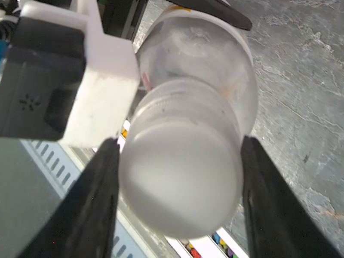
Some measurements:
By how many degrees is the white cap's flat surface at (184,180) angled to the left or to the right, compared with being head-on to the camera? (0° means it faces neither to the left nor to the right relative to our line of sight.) 3 degrees to the left
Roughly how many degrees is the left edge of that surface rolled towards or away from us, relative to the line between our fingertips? 4 degrees away from us
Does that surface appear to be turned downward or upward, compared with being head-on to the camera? downward
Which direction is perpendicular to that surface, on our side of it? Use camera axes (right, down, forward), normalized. x=-0.09, y=0.45, z=-0.89
